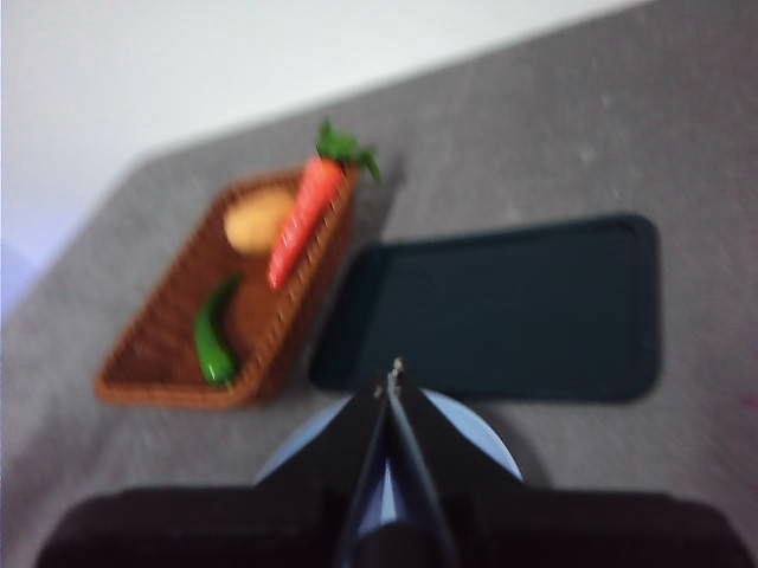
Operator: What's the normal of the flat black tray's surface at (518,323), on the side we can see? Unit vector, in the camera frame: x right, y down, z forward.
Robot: (-0.43, -0.61, -0.66)
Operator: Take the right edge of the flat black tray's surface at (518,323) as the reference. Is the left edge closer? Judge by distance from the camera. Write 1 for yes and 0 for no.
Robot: 0
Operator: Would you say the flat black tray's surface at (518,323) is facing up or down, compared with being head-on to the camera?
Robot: Up
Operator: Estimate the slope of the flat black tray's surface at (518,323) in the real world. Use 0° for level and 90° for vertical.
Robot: 1°
